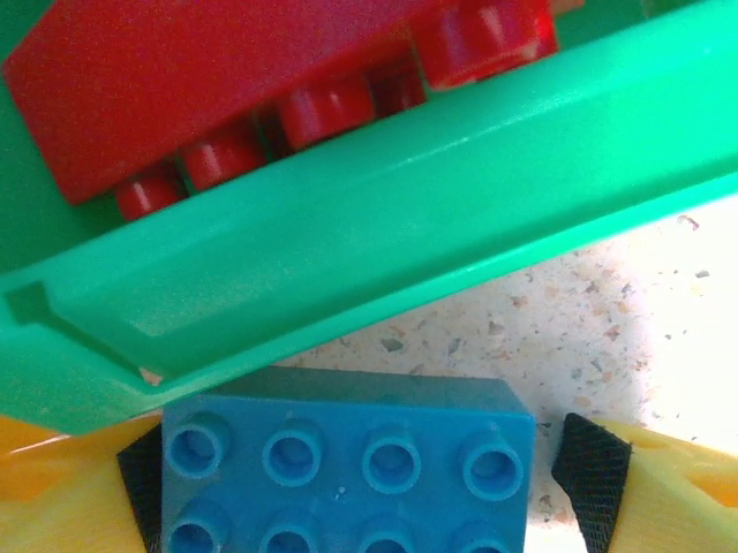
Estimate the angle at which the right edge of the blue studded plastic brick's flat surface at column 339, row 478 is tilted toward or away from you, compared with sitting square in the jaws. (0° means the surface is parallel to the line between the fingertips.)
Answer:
Toward by 1 degree
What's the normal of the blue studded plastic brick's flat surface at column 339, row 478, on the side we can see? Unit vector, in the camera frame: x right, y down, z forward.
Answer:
(-0.04, 0.05, -1.00)
